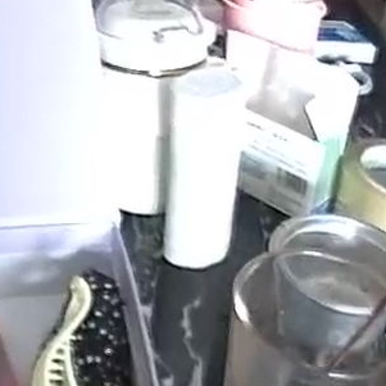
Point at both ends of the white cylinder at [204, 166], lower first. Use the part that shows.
[193, 269] and [212, 64]
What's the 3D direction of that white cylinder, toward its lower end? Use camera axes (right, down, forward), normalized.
(-0.09, 0.85, 0.53)
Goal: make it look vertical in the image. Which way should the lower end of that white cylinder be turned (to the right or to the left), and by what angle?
turn it 5° right
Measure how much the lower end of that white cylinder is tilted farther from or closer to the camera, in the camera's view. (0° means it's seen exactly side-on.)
30° farther
